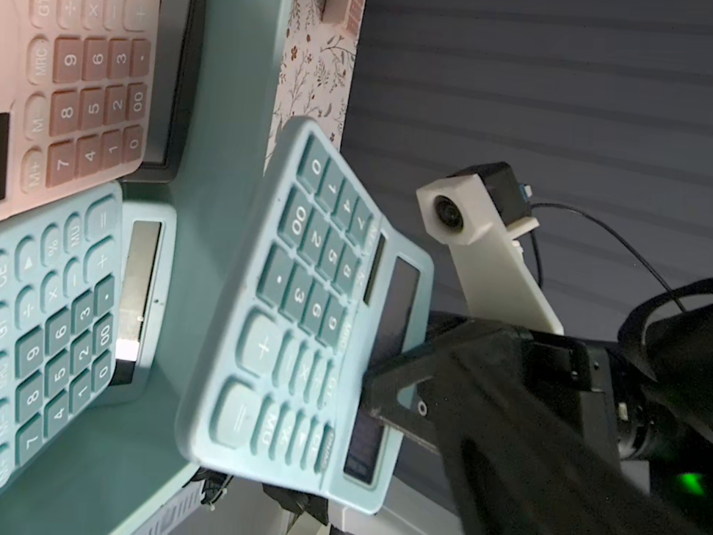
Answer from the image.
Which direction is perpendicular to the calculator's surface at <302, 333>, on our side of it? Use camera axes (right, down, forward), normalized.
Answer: (0.90, 0.19, -0.40)
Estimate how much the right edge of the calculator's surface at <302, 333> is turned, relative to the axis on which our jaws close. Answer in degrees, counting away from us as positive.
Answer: 47
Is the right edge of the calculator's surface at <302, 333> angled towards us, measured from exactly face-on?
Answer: nope
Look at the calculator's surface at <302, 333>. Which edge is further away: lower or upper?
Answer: lower
